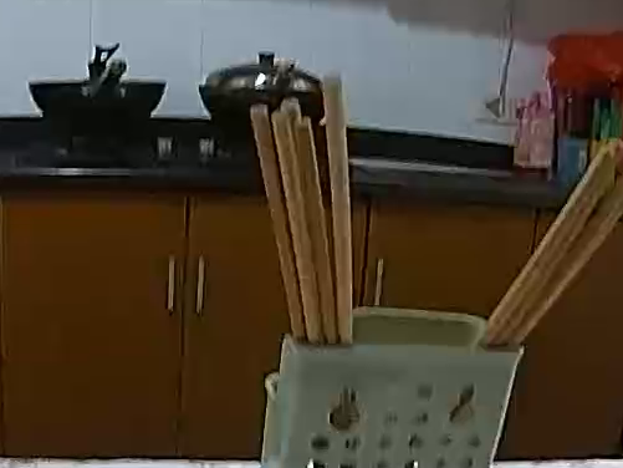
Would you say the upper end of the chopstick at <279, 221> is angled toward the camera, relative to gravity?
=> yes
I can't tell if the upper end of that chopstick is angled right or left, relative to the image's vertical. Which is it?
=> left
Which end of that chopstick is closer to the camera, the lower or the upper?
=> upper
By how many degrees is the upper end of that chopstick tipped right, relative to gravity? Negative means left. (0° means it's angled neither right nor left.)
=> -13
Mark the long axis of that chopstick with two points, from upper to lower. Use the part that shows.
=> <257, 104> and <298, 339>
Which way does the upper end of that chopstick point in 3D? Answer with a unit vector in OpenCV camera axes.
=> (-0.11, -0.81, -0.57)
